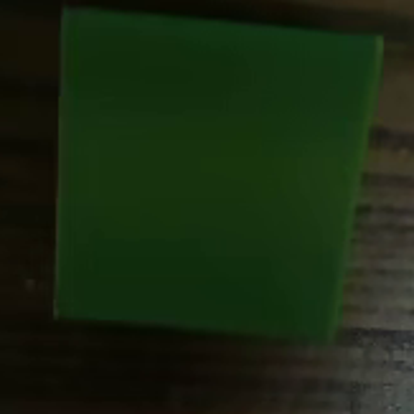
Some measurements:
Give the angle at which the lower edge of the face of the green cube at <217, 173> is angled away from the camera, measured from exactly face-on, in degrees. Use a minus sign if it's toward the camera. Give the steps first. Normal (right, down, forward): [0.05, 0.16, -0.99]
Result: 7
